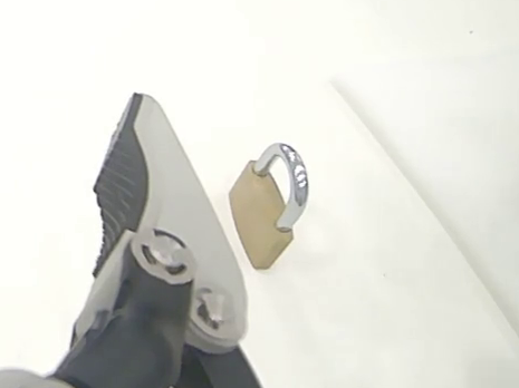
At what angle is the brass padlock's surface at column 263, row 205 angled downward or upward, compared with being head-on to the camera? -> 4° down.
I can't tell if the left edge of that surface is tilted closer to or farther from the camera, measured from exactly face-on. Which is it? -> Farther.
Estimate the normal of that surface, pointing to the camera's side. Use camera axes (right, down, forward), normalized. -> [-0.81, 0.04, -0.59]
